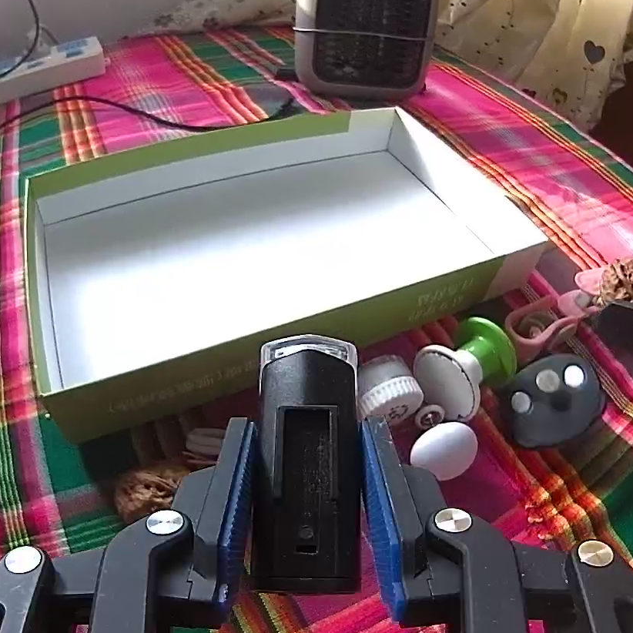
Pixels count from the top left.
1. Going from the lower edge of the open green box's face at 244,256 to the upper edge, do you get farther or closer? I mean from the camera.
Farther.
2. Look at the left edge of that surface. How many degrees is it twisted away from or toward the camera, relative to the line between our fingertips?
Toward by 5 degrees.
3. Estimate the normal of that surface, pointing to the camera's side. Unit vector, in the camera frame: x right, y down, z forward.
[0.11, -0.63, -0.77]
